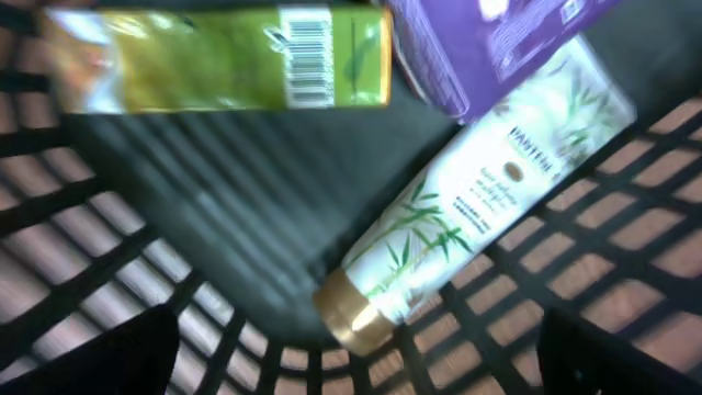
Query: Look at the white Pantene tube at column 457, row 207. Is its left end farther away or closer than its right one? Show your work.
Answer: Ends: left column 326, row 324; right column 615, row 64
Axis, right to left (right, down, forward): (-0.75, 0.65, -0.09)
Result: closer
